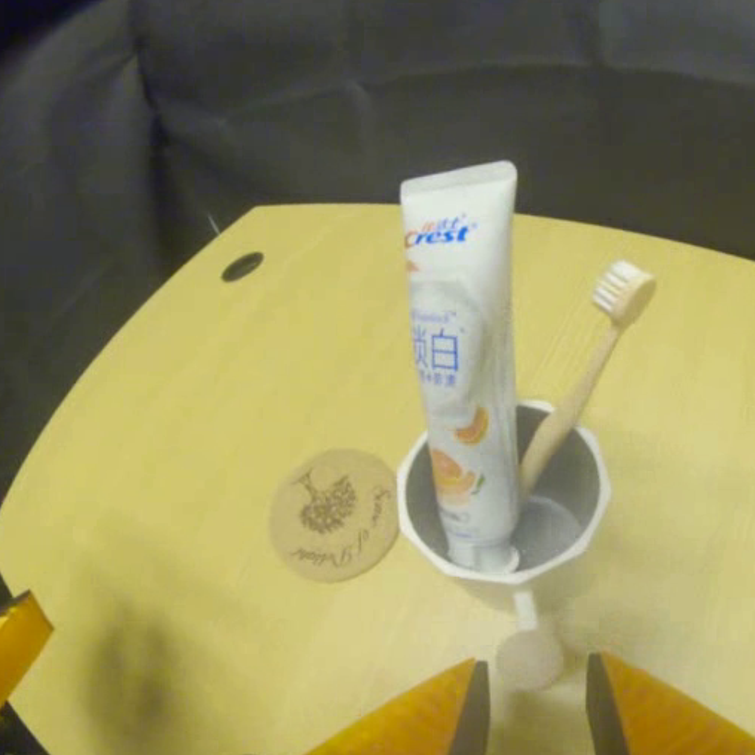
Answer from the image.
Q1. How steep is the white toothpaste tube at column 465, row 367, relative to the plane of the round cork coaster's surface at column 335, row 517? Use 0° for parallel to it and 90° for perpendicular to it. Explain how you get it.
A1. Ends: upper column 449, row 163; lower column 491, row 572
Axis, lower to upper (right, down, forward): x=-0.15, y=-0.97, z=-0.20
Other normal: x=-0.34, y=-0.62, z=-0.71
Result: 52°.

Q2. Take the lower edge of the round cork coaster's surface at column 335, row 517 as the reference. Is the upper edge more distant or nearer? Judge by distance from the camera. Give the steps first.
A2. Normal (right, down, forward): x=-0.34, y=-0.62, z=-0.71
Result: More distant.

